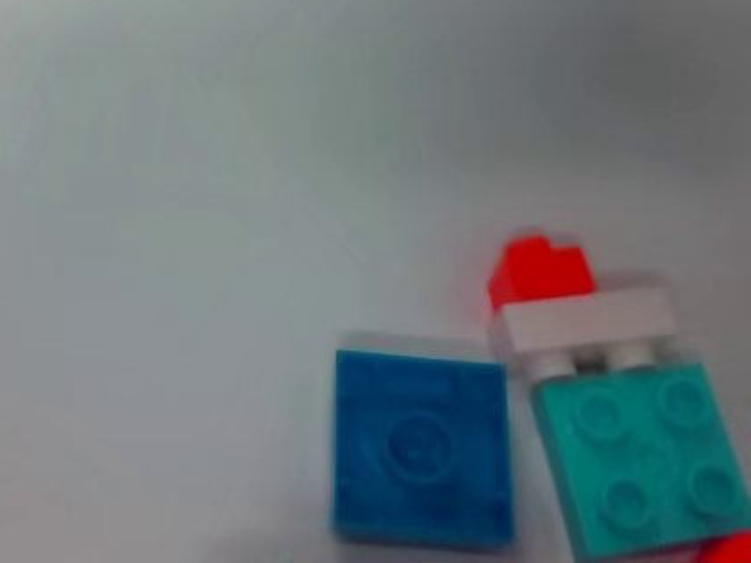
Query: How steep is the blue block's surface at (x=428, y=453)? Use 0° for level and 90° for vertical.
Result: 0 degrees.
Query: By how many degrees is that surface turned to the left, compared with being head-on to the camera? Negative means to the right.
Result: -10
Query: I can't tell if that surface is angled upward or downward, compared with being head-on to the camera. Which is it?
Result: Up.
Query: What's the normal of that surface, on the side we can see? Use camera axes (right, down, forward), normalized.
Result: (0.13, -0.36, -0.92)
